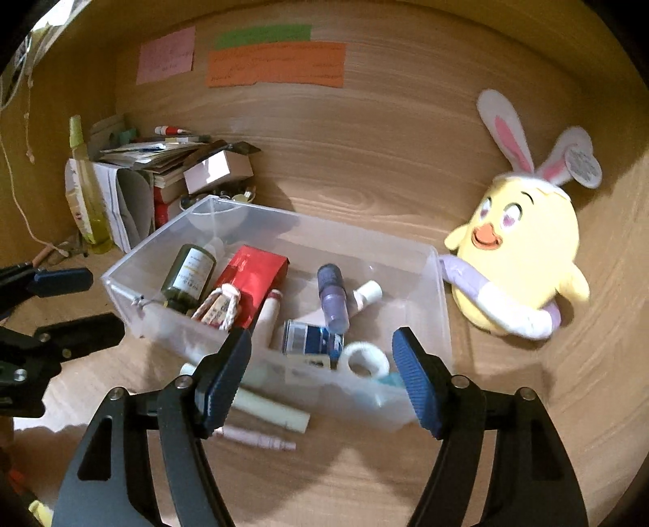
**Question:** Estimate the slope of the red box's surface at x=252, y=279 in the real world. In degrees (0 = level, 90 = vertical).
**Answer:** 14 degrees.

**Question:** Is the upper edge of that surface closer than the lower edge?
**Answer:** No.

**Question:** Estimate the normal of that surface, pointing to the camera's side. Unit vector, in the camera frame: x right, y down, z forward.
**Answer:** (0.08, -0.62, -0.78)

